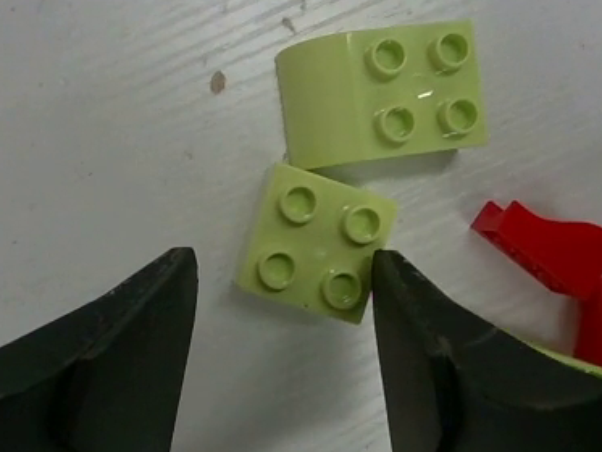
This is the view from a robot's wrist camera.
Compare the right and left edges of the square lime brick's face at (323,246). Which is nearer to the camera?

The left edge

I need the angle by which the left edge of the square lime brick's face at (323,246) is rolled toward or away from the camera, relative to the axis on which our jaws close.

9° toward the camera

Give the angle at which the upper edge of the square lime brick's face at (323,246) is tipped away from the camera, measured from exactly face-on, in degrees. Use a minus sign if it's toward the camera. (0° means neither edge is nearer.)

1

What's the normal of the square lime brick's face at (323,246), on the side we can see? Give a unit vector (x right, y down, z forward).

[0.13, -0.05, -0.99]

